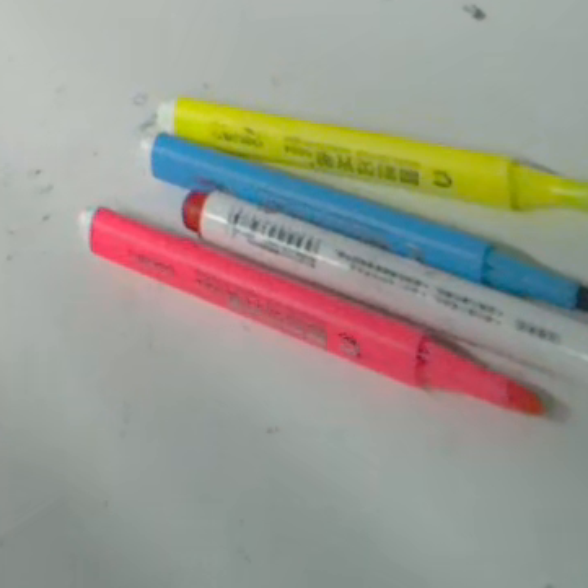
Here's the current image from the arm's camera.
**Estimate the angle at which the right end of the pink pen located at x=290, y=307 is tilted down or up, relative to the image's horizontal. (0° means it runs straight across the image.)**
22 deg down.

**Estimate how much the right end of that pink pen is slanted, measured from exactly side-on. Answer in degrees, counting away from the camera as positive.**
-16

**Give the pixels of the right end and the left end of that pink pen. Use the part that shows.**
x=545, y=408 and x=85, y=225

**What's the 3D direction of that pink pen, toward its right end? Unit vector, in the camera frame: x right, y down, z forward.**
x=0.92, y=0.28, z=-0.27

